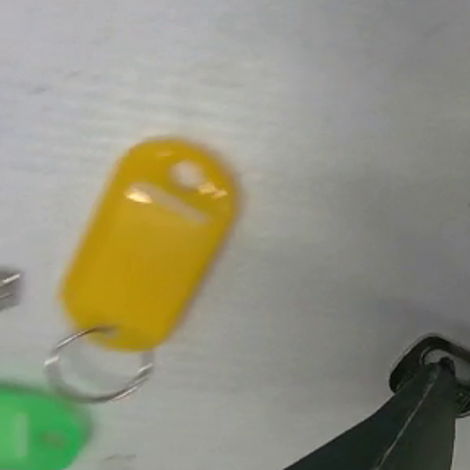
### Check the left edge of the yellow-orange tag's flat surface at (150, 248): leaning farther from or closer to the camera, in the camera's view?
farther

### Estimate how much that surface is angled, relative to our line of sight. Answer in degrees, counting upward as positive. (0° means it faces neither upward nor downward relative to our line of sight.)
-26

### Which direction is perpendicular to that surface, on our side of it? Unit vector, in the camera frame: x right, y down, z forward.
x=-0.21, y=0.39, z=-0.90

